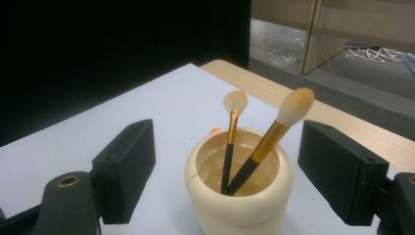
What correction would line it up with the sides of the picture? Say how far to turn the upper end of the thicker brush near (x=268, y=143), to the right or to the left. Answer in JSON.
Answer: {"turn": "left", "degrees": 37}
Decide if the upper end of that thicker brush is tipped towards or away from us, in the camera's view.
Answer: towards
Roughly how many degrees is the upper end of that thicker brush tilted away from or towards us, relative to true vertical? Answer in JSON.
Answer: {"direction": "away", "degrees": 21}
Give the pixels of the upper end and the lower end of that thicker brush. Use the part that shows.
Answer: (x=309, y=88) and (x=228, y=195)
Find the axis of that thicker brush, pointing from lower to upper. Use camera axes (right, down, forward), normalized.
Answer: [0.43, -0.78, -0.44]
